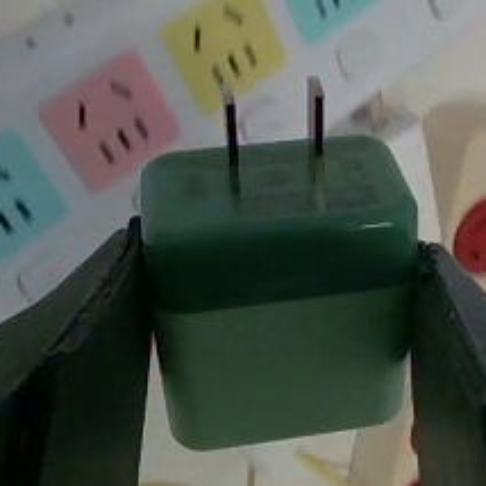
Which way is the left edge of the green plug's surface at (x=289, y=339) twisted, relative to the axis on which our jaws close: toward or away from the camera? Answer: toward
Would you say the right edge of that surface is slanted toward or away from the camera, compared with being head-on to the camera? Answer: away
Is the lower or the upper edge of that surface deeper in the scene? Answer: lower
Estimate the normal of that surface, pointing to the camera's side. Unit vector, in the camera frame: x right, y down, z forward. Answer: x=0.11, y=0.58, z=-0.81
